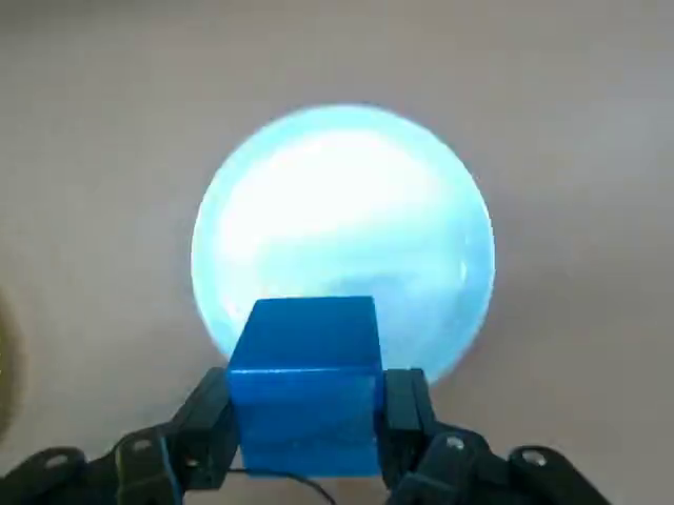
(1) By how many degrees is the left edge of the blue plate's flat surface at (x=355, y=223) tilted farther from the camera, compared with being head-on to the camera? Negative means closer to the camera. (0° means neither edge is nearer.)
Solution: -4
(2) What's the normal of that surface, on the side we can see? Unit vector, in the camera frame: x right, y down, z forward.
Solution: x=0.03, y=0.05, z=-1.00
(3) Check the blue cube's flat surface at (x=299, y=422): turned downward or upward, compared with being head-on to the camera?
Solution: down
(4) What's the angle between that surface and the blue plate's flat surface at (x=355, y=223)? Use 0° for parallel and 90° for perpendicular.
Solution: 16 degrees
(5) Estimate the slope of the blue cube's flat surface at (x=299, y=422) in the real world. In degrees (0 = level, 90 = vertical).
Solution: 16 degrees
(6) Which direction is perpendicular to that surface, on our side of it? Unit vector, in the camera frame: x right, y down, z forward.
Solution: x=-0.03, y=0.32, z=-0.95
